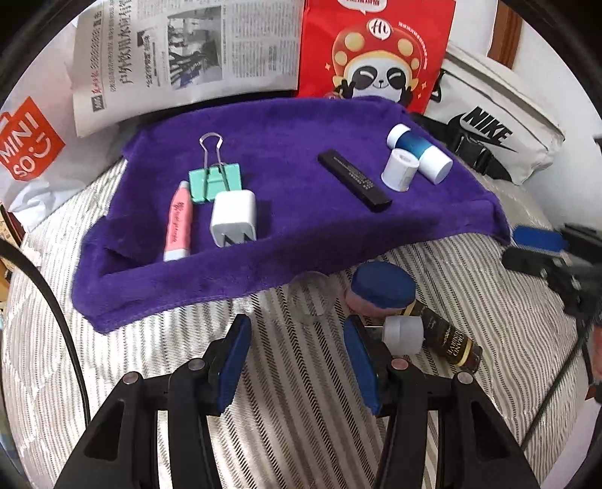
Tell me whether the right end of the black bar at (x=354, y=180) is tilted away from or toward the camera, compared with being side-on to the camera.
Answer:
toward the camera
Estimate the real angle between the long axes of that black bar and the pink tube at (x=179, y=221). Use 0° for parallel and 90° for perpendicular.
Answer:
17 deg
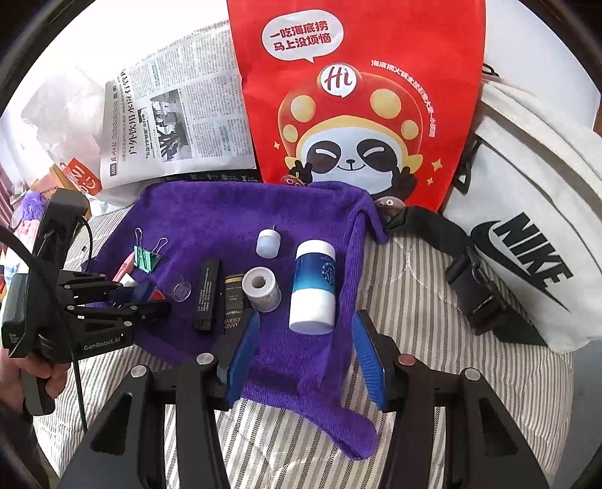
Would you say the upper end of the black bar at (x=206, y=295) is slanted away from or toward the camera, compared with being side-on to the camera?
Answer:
away from the camera
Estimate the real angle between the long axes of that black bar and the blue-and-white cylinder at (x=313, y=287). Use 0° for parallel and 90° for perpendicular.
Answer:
11 deg
